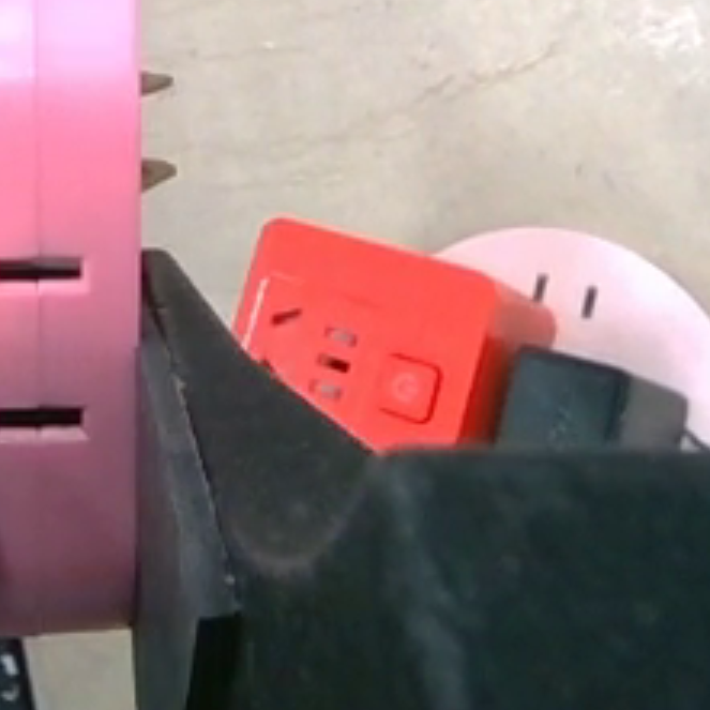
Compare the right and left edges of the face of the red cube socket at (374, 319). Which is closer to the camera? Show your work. Normal (right, down, forward): x=-0.35, y=-0.12, z=-0.93
Result: the right edge
